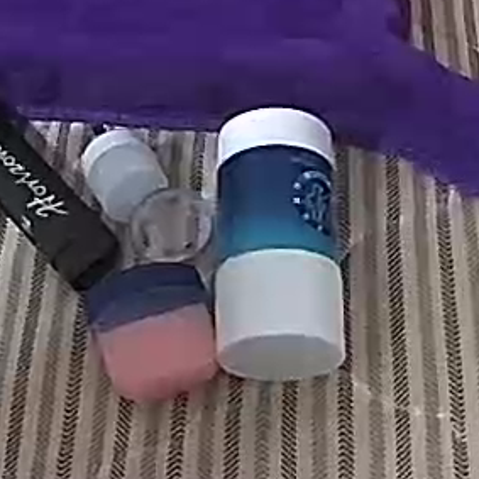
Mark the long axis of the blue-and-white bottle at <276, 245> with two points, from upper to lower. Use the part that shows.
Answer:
<267, 109> and <285, 382>
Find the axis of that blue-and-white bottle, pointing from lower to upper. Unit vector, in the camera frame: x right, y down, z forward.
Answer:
x=-0.04, y=-0.90, z=0.43
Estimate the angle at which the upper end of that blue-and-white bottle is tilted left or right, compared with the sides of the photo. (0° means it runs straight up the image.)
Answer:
Left by 4°
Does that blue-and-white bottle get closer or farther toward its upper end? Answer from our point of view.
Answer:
Farther
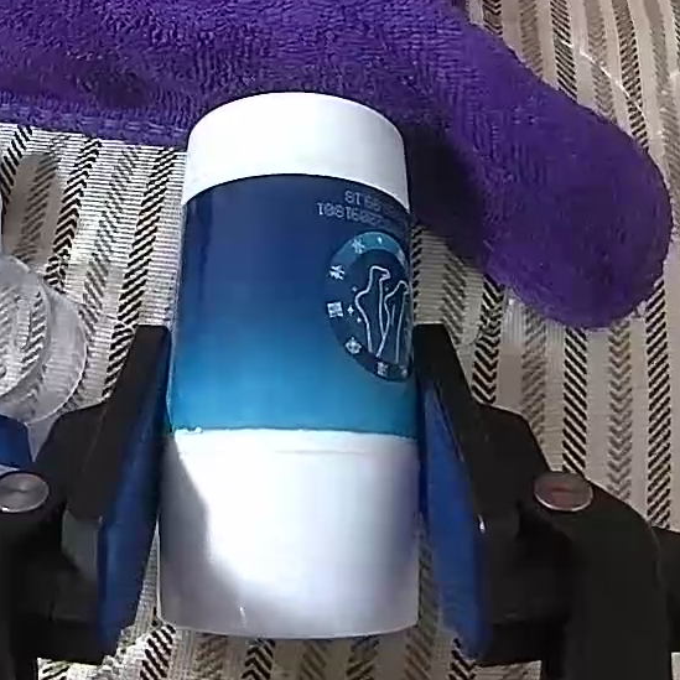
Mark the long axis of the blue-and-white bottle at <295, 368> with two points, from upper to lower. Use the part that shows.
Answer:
<292, 93> and <297, 640>
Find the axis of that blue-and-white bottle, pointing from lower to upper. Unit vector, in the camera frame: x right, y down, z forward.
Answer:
x=-0.03, y=-0.98, z=0.18
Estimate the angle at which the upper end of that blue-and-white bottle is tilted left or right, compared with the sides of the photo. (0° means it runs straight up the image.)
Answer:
Left by 1°
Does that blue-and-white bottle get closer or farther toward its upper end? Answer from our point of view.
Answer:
Farther
